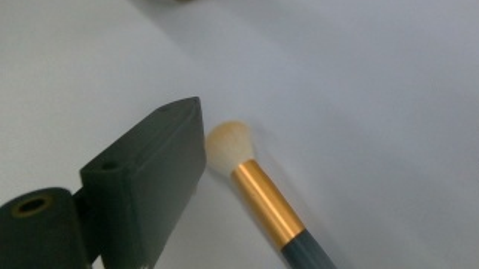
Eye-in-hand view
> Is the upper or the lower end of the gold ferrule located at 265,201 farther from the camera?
the upper end
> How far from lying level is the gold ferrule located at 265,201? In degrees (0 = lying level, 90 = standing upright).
6°
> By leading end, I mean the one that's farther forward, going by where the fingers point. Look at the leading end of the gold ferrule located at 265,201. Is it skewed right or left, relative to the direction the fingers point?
left
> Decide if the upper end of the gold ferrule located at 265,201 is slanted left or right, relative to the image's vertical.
left
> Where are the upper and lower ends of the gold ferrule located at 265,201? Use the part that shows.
240,165 and 292,239
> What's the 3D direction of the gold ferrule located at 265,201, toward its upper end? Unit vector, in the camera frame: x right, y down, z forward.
x=-0.55, y=-0.75, z=0.37
